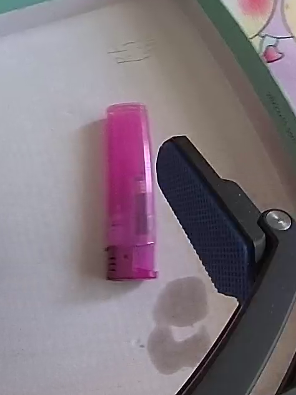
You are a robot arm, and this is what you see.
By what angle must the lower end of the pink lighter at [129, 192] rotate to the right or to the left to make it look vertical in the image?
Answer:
turn it left by 1 degree
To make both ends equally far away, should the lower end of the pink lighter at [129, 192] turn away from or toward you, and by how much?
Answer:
turn it away from me by 18 degrees
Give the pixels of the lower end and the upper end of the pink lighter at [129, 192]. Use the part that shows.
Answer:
[129, 280] and [125, 103]
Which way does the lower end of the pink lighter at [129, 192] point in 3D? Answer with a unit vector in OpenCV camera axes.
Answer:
(0.07, 0.96, -0.27)
